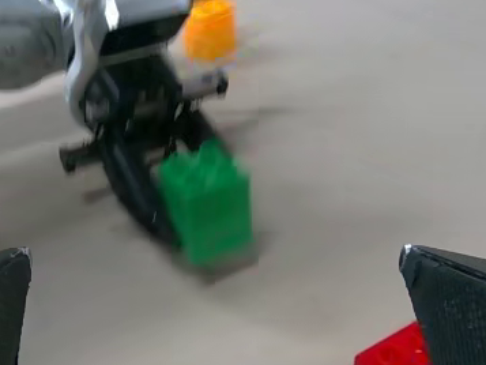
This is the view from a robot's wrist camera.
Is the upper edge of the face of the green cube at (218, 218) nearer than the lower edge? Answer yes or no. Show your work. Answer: Normal (right, down, forward): [0.45, 0.49, -0.75]
Result: Yes
